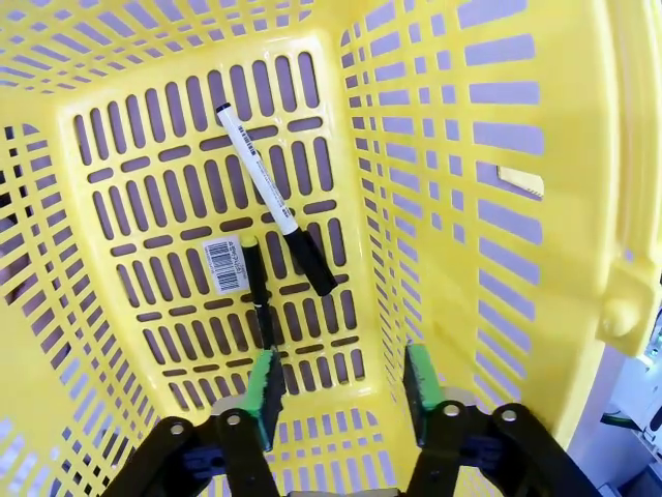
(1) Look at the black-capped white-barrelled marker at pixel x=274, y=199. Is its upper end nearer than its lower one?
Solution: yes
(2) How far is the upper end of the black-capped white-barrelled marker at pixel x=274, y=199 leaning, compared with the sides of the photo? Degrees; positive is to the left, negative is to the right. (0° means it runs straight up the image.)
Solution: 30
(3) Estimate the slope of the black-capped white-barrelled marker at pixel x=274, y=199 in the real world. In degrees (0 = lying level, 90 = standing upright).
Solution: 3 deg
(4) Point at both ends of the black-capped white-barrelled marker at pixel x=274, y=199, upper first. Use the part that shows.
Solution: x=219, y=106 and x=329, y=292
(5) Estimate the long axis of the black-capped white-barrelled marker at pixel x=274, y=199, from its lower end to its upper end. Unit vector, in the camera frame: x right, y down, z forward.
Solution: [-0.46, -0.82, -0.33]
